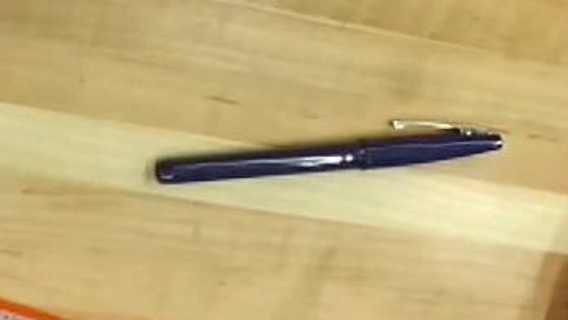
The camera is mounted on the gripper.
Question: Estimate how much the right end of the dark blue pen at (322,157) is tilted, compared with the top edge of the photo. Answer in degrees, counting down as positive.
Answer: -6

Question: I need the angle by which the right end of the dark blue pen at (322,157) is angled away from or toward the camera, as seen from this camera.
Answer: Away from the camera by 27°

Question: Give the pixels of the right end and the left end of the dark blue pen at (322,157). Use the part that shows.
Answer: (502,139) and (154,173)

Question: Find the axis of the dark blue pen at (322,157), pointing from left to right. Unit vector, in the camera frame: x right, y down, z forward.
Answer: x=0.90, y=-0.09, z=0.42

